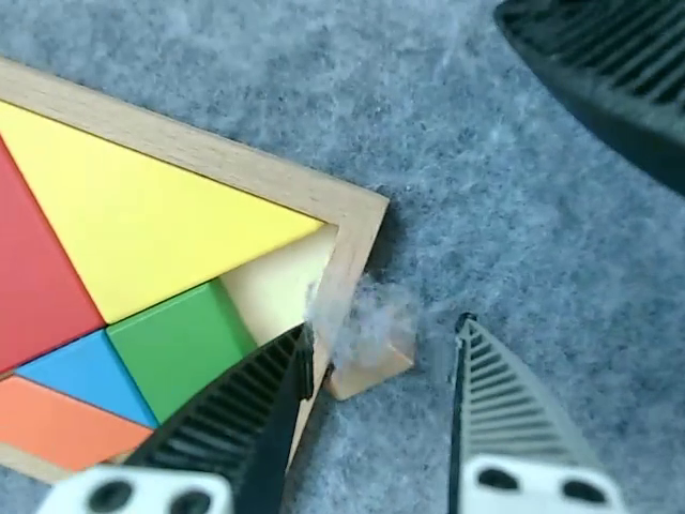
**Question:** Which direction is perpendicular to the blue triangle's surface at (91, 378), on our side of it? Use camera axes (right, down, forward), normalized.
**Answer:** [-0.13, 0.24, -0.96]

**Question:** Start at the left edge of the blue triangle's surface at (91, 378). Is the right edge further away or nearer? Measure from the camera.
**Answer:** Nearer

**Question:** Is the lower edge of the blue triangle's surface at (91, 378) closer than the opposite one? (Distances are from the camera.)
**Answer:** No

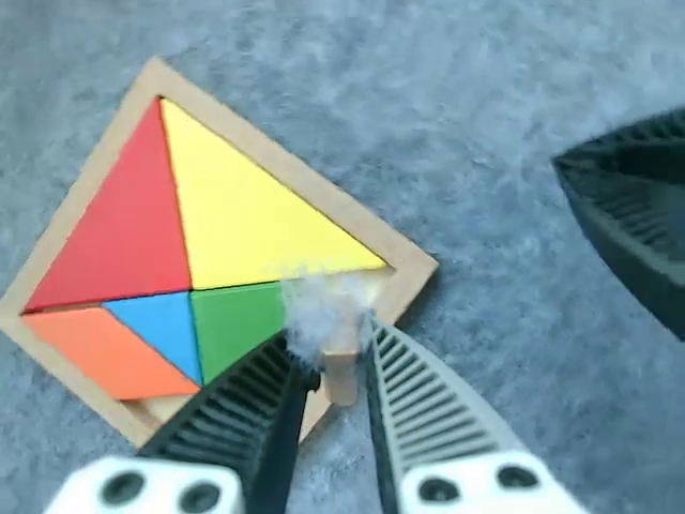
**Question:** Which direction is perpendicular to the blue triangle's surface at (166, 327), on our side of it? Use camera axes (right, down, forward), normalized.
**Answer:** [-0.11, 0.04, -0.99]

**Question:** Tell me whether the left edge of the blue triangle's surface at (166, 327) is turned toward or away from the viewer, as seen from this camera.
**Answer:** Away from the viewer

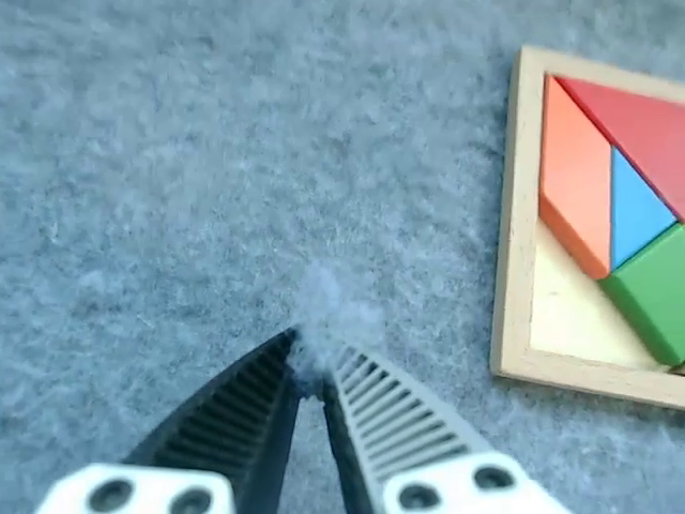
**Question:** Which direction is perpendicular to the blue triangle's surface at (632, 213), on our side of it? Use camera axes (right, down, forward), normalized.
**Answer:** [0.12, -0.27, -0.96]

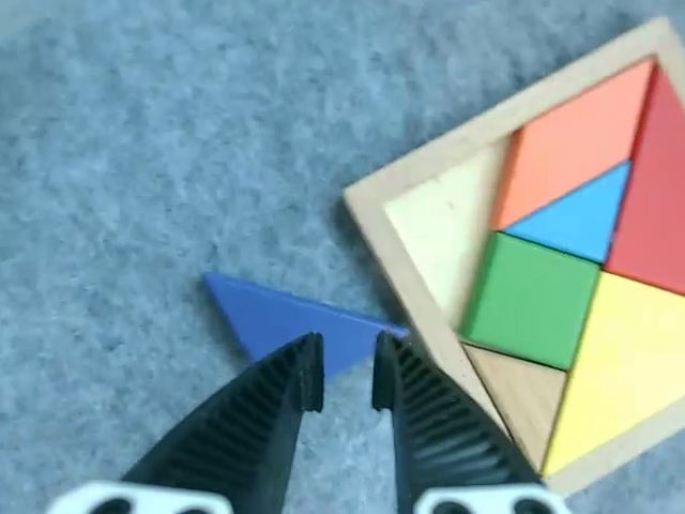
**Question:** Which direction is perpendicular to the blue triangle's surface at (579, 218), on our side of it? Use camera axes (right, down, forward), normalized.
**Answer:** [0.05, 0.01, -1.00]

